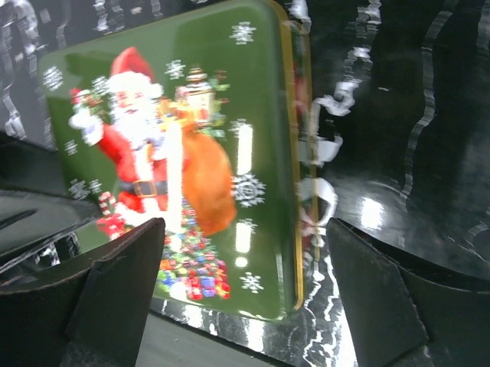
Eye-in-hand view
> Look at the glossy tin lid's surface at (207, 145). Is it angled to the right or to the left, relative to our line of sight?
to the left
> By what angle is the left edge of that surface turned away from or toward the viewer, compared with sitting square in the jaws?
24 degrees away from the viewer
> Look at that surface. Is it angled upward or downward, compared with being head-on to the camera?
downward
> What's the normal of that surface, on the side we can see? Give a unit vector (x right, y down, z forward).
x=-0.41, y=0.28, z=-0.87
